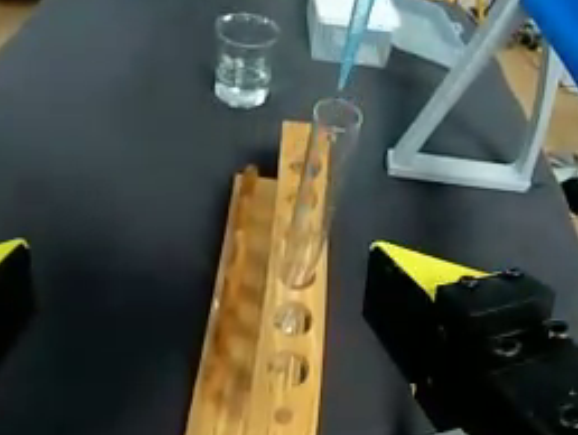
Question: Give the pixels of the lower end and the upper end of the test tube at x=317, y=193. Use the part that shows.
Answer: x=291, y=287 and x=340, y=97

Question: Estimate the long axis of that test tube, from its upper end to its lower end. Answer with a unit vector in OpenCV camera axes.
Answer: (-0.12, 0.60, 0.79)

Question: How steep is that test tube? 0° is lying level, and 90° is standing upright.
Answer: 88°

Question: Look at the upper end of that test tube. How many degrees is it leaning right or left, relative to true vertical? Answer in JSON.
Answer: {"direction": "left", "degrees": 2}

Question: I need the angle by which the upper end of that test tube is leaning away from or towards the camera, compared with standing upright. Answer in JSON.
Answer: {"direction": "none", "degrees": 0}

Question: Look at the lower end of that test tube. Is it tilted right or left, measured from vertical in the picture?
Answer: left

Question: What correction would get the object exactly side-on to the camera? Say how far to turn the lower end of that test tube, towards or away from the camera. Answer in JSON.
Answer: {"turn": "towards", "degrees": 51}

